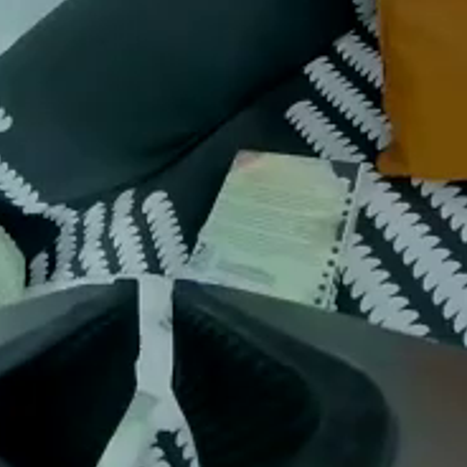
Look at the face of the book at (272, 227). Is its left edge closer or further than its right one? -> Further
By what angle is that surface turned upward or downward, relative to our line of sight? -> Upward by 25°
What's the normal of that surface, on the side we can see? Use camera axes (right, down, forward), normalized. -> x=-0.35, y=-0.41, z=-0.85
